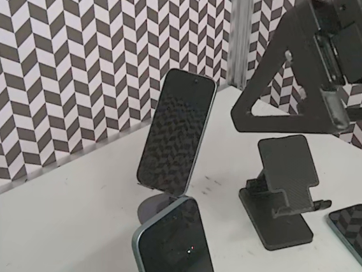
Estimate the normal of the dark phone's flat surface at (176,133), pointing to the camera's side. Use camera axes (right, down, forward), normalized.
[-0.28, -0.05, -0.96]
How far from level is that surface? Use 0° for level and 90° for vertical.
56°.
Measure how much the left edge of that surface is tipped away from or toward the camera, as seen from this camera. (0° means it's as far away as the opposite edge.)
17° away from the camera.
